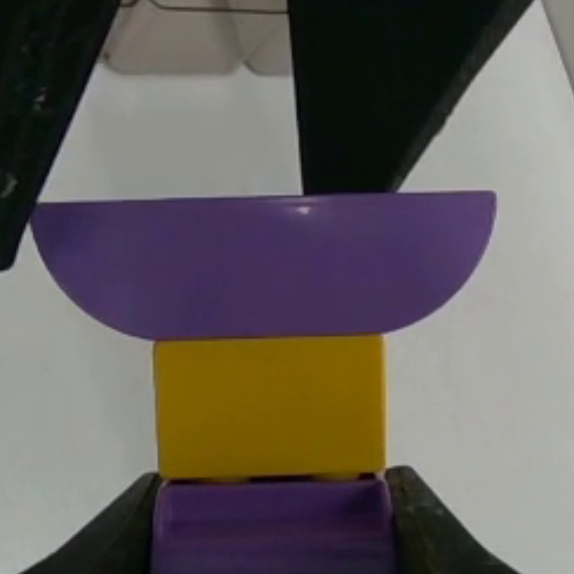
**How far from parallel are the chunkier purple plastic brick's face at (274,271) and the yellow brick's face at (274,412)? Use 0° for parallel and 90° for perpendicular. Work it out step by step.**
Normal (right, down, forward): (0.03, 0.01, -1.00)
Other normal: (0.02, 0.02, -1.00)
Result: 1 degree.

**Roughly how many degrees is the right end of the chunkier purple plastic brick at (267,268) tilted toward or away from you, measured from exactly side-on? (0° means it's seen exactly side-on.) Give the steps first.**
Ends: right (495,263); left (34,274)
Axis, left to right (right, down, forward): (1.00, -0.03, 0.03)
Result: 0 degrees.

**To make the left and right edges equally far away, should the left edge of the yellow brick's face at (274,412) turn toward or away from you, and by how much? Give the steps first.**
Normal (right, down, forward): (0.02, 0.02, -1.00)
Result: 0 degrees.

